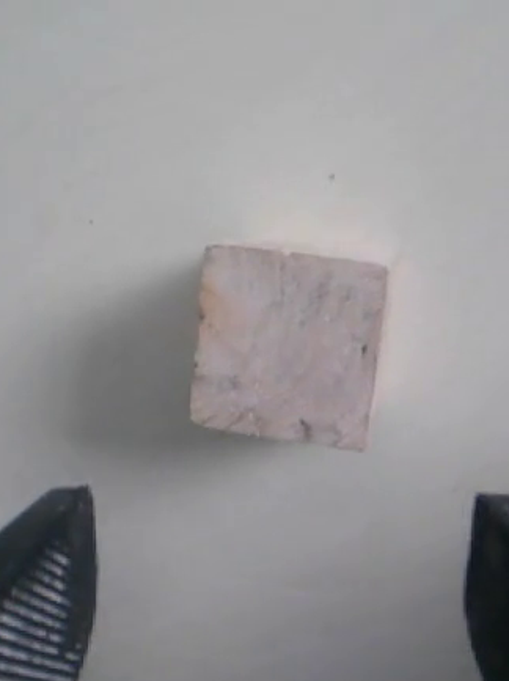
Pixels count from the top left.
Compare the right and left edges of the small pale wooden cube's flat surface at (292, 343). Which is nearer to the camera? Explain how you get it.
Normal (right, down, forward): (-0.19, 0.14, -0.97)
Result: The right edge.
